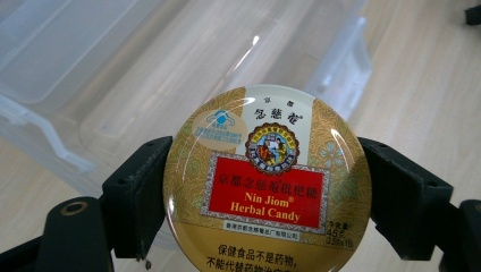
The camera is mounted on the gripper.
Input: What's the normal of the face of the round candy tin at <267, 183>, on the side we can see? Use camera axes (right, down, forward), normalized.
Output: (-0.01, -0.16, -0.99)
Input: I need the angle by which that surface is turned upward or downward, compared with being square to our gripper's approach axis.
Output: upward by 26 degrees
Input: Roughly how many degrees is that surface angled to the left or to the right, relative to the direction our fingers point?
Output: to the left by 1 degree
